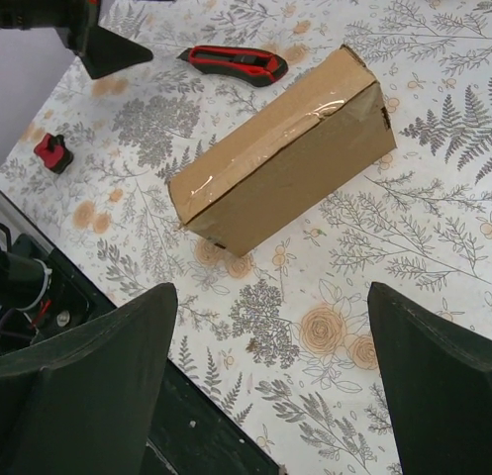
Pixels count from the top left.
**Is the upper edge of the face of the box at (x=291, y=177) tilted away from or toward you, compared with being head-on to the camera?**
toward me

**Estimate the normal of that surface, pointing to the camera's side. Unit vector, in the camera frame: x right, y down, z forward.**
x=0.40, y=0.76, z=-0.52

